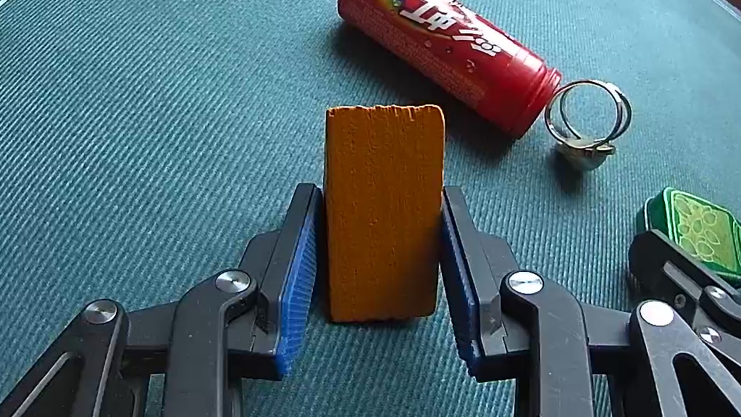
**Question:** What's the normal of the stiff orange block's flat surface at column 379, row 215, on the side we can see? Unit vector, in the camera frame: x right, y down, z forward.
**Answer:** [0.09, 0.32, -0.94]

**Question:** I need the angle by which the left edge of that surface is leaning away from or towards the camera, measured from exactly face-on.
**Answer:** 7 deg towards

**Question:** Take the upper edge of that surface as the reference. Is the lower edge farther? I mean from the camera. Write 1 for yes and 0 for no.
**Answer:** 1

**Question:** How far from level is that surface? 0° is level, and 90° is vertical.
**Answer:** 45 deg

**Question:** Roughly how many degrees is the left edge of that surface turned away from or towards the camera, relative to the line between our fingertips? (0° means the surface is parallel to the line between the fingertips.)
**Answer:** 5 deg towards

